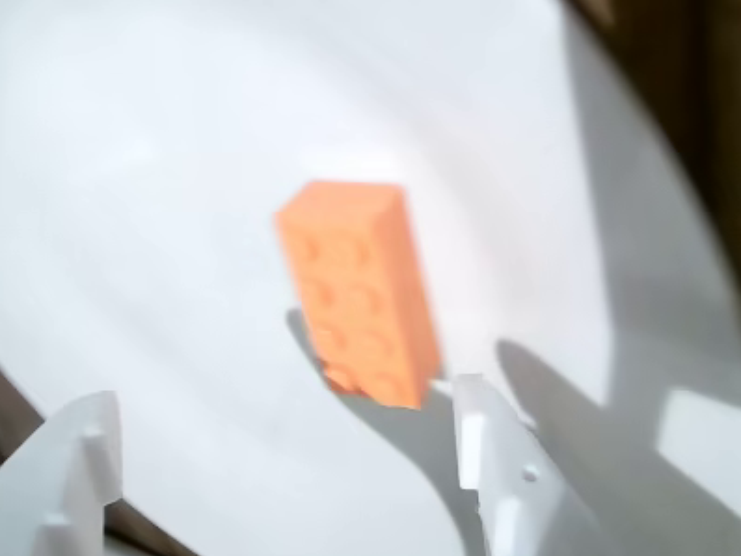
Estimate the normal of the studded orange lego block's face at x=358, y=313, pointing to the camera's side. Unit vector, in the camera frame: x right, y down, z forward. x=-0.45, y=0.57, z=-0.69
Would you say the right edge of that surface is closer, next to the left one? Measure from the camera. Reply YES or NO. YES
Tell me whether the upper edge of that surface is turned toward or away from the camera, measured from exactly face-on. Toward
